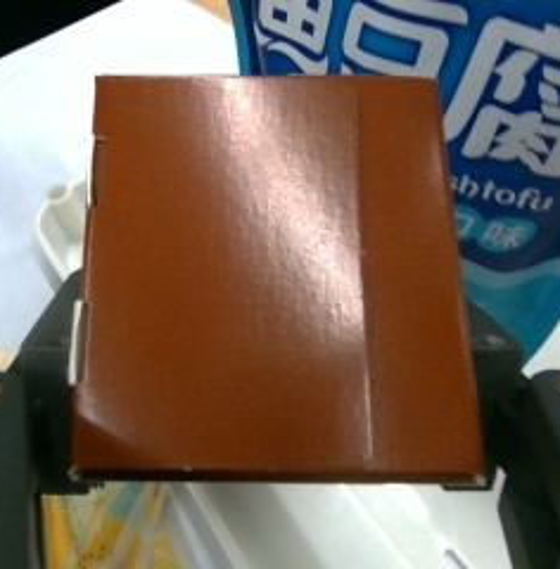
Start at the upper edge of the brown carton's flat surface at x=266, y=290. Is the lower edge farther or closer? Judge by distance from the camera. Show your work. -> Normal (right, down, forward): (0.10, -0.31, -0.95)
Result: closer
